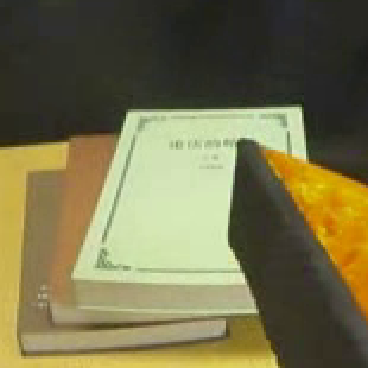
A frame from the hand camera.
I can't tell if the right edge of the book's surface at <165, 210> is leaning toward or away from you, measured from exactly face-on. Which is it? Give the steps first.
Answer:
Normal (right, down, forward): (-0.12, -0.70, -0.71)
Result: toward
